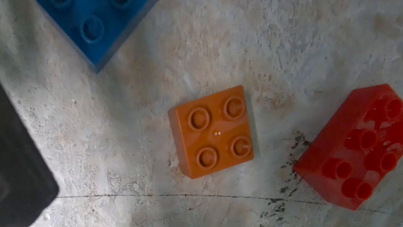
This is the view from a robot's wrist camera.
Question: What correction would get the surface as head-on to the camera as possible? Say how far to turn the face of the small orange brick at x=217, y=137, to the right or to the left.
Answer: turn it left by 20°

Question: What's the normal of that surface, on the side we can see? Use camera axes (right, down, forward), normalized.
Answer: (0.28, -0.04, -0.96)

